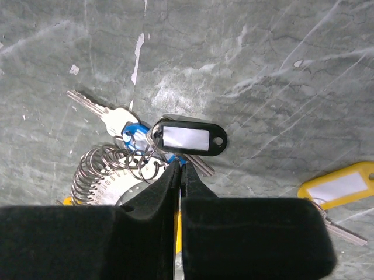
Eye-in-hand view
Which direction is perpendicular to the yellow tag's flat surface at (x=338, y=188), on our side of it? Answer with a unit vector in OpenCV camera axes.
x=-0.30, y=0.43, z=-0.85
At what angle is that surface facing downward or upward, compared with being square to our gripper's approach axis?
upward by 24°
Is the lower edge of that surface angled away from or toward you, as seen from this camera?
away from me
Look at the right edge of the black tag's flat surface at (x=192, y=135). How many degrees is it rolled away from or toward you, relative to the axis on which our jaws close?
toward me by 12°
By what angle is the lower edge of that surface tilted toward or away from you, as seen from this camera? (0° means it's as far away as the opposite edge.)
away from me by 23°
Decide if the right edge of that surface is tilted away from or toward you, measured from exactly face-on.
toward me
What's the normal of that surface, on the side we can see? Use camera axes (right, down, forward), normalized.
x=-0.22, y=0.40, z=-0.89
